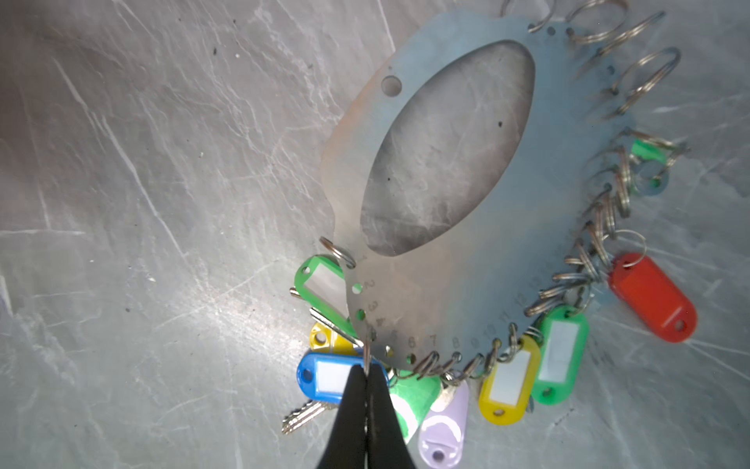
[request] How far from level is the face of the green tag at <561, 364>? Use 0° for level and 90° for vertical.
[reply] 6 degrees
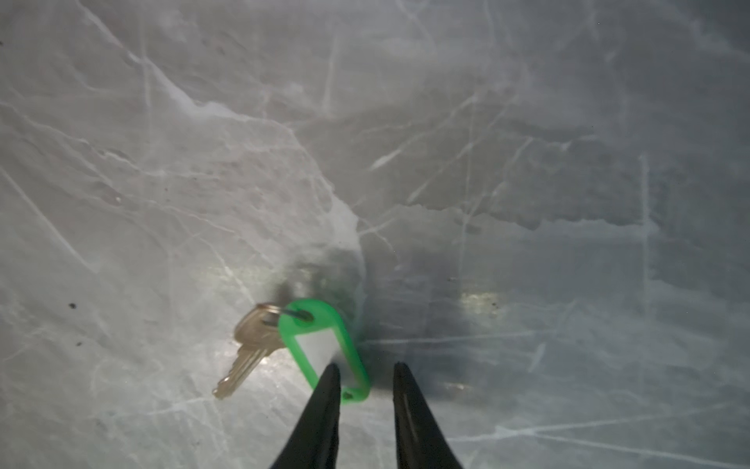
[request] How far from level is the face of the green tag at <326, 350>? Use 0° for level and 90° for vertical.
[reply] 1 degree
